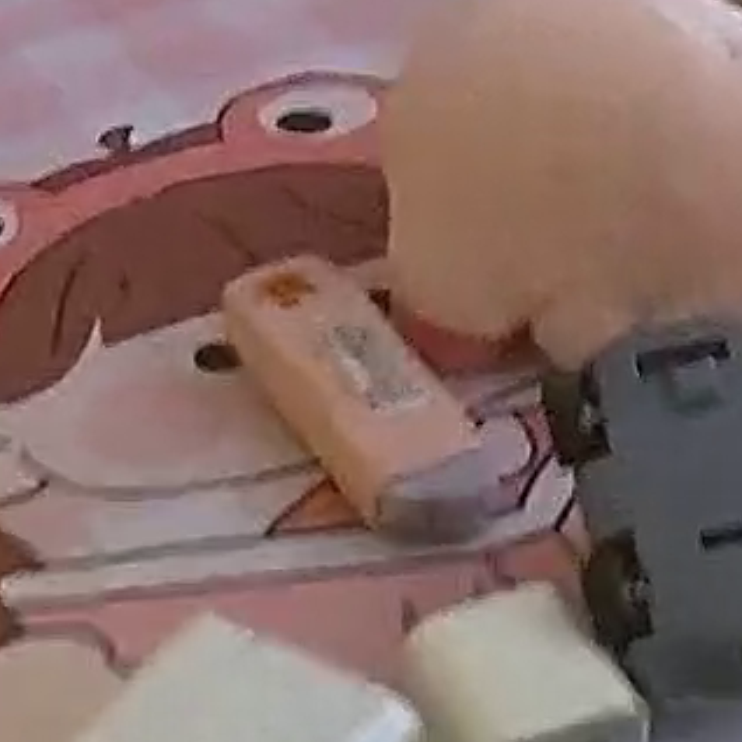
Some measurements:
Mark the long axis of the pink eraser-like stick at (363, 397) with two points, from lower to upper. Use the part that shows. (470, 532) and (254, 265)
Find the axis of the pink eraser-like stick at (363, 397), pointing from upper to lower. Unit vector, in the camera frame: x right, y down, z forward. (0.48, 0.60, -0.64)
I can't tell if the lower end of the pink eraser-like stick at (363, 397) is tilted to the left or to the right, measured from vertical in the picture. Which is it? To the right.
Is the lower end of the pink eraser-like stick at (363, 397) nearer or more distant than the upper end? Nearer.
